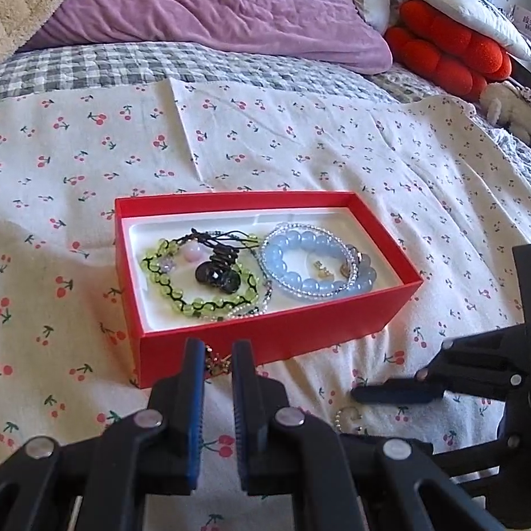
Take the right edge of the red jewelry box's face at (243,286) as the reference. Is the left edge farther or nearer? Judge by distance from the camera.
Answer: Nearer.
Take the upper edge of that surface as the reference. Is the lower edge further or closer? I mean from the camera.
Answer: Closer.
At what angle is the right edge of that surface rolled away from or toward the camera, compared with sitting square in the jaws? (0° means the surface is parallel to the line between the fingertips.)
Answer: 10° away from the camera.
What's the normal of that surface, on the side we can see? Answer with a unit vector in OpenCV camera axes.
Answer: [0.29, -0.61, -0.74]
